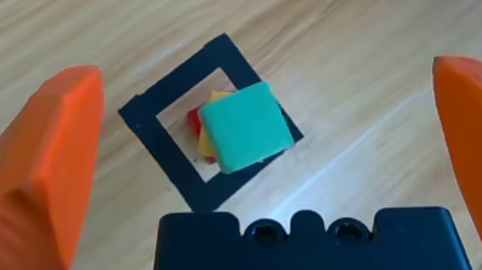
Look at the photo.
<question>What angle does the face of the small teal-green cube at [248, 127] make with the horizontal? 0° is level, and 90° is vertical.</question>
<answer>0 degrees.</answer>
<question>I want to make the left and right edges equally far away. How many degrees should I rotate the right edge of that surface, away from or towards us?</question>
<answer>Turn it 8 degrees towards us.</answer>
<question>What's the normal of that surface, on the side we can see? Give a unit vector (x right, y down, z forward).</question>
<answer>x=0.13, y=-0.03, z=-0.99</answer>
